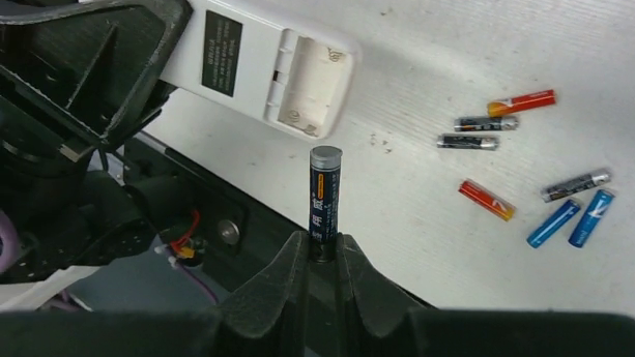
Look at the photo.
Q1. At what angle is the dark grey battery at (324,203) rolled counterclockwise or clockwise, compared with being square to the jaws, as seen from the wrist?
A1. 2° clockwise

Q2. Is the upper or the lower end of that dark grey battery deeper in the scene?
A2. the lower end

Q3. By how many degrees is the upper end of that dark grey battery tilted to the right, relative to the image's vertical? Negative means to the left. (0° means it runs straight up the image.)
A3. 3

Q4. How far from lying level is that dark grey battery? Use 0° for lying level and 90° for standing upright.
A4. 15°

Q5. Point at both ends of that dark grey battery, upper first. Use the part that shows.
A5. (326,146) and (321,261)

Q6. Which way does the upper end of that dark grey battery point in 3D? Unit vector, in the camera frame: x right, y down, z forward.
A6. [0.02, -0.80, -0.60]

